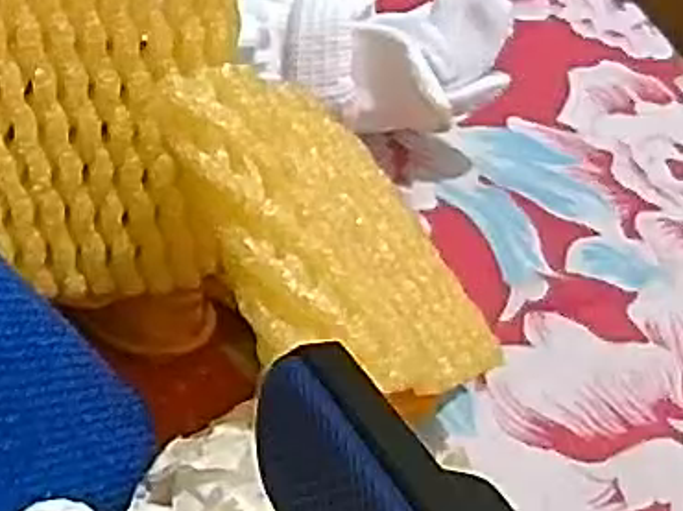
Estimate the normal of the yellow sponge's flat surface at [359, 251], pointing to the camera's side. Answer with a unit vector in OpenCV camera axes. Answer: [0.83, -0.44, -0.34]
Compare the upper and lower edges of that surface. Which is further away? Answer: The upper edge.
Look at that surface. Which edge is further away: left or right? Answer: The right edge.
